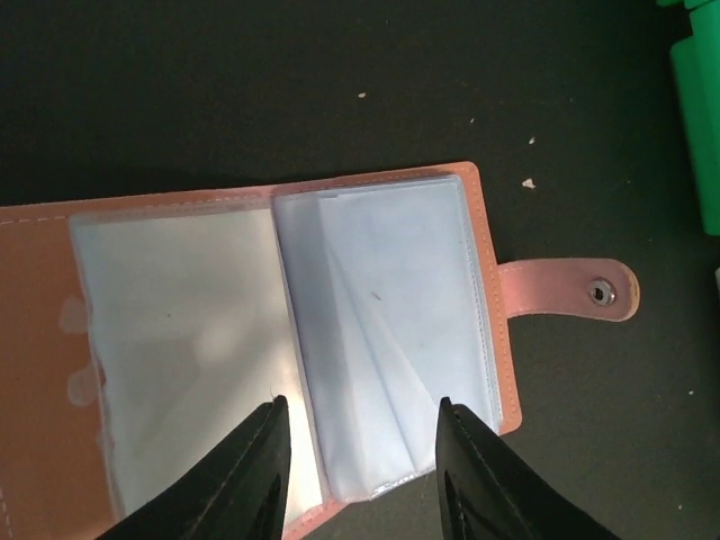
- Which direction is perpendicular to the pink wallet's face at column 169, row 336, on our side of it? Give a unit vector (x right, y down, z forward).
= (0.40, -0.02, -0.92)
